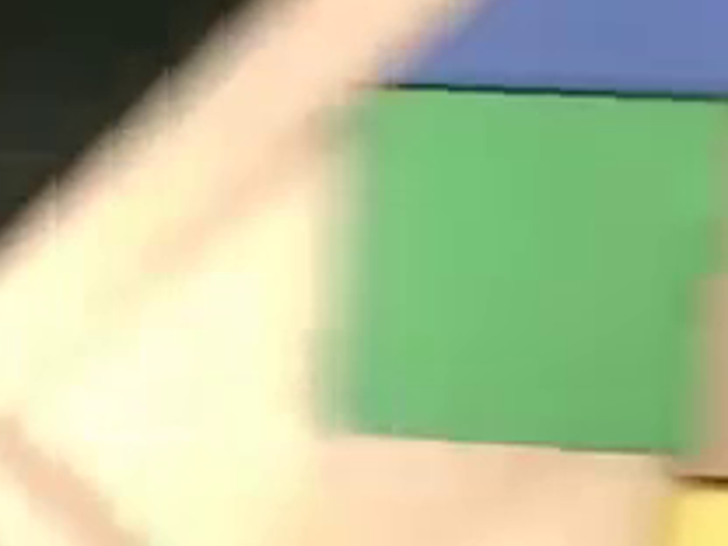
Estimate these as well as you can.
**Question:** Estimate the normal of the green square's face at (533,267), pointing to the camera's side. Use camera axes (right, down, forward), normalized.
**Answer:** (0.29, 0.15, -0.94)

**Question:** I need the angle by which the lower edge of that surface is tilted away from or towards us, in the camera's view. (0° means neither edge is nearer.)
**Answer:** 10 deg away.

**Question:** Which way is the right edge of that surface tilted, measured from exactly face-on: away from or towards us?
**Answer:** Away.

